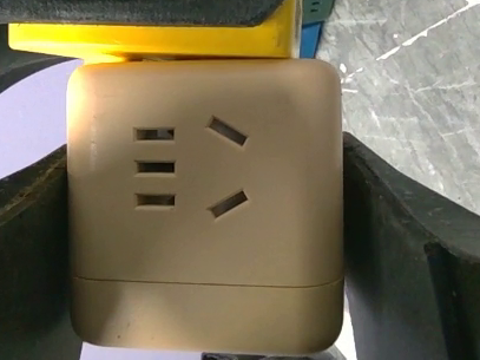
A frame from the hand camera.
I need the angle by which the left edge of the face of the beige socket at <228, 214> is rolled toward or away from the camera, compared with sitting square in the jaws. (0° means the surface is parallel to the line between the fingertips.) 4 deg away
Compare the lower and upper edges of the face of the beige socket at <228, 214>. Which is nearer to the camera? upper
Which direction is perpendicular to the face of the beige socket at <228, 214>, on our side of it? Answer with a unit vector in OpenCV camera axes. x=-0.09, y=0.19, z=-0.98
